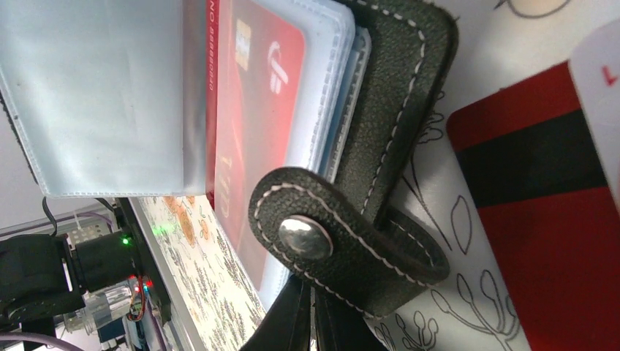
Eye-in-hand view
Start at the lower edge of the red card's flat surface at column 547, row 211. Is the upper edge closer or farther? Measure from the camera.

Closer.

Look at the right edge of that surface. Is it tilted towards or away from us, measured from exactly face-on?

Towards.

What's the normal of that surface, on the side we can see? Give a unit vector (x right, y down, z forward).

[-0.78, 0.24, -0.58]

